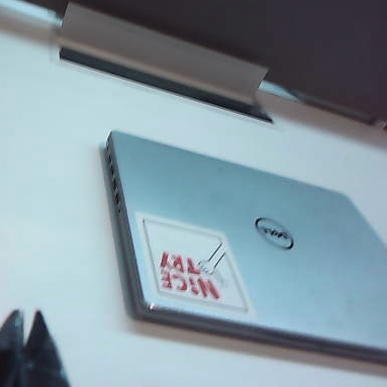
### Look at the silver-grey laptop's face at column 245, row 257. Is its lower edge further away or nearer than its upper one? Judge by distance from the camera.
Nearer.

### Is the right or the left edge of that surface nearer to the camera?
Left.

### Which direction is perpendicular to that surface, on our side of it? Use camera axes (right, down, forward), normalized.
(0.47, -0.72, -0.51)

